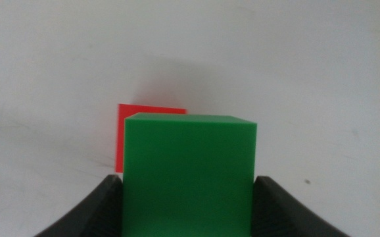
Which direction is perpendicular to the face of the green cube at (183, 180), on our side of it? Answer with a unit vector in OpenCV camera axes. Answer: [0.10, 0.04, -0.99]
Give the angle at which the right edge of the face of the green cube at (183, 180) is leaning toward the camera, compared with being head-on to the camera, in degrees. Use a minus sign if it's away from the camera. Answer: -5
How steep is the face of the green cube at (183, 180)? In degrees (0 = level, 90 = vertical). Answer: 3°
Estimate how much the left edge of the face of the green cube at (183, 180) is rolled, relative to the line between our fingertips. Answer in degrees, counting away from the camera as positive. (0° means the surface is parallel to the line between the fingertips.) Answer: -2
